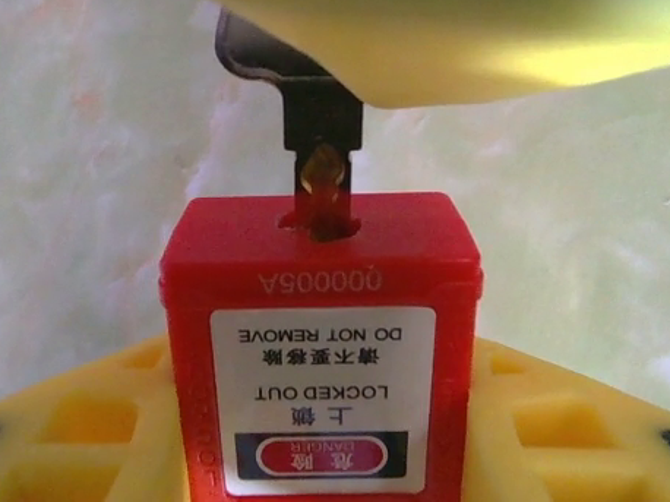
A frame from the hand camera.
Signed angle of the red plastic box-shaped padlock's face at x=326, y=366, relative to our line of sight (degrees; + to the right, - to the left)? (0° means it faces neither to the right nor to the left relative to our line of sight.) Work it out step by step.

Normal (right, down, forward): (0.04, 0.46, -0.89)
Result: 2

